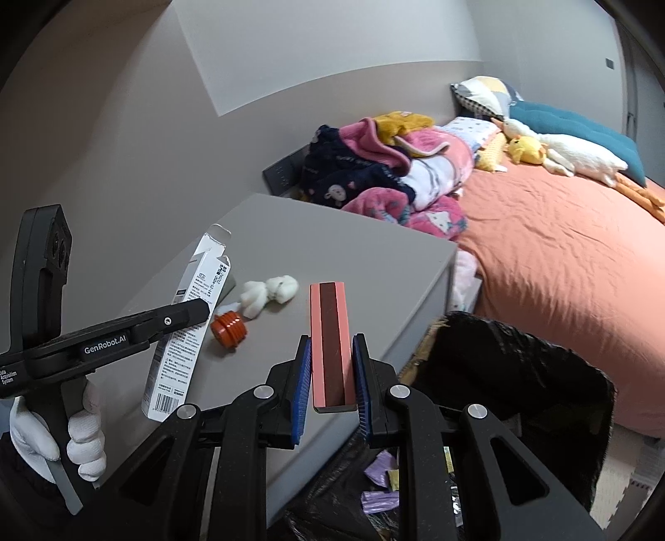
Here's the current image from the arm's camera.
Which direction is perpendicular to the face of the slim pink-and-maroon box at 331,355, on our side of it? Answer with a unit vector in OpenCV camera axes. x=-0.13, y=-0.64, z=-0.76
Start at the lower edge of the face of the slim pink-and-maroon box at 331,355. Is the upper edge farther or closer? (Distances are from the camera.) farther
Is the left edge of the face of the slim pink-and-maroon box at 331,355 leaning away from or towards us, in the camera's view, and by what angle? away by 8 degrees
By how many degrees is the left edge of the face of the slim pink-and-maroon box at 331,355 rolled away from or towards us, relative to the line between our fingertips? away by 7 degrees
